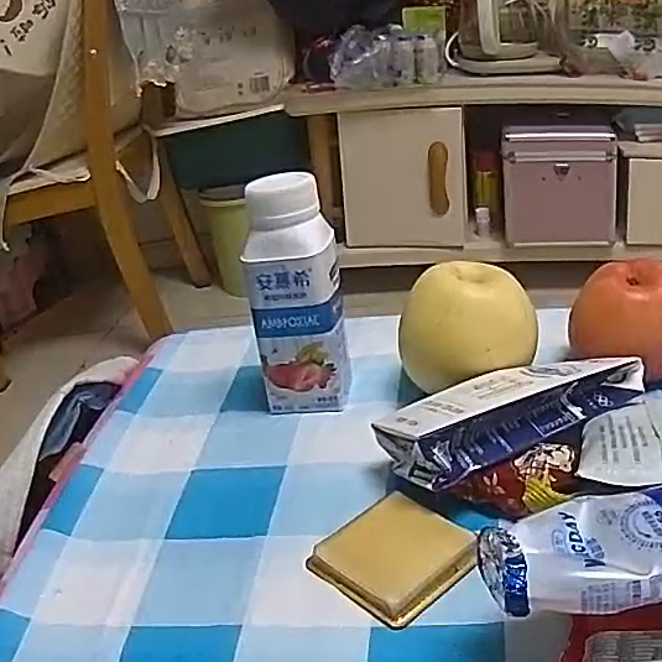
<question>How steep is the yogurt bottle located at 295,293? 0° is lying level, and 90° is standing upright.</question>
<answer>84 deg</answer>
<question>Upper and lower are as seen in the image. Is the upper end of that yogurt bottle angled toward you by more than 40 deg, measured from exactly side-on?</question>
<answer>no</answer>
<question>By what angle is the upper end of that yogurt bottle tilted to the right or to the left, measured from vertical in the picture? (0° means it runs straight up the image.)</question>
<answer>7 deg to the left</answer>
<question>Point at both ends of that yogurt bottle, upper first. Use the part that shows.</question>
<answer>282,173 and 310,413</answer>
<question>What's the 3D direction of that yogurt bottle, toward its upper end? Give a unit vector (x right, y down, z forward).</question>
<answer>[-0.11, -0.93, -0.36]</answer>
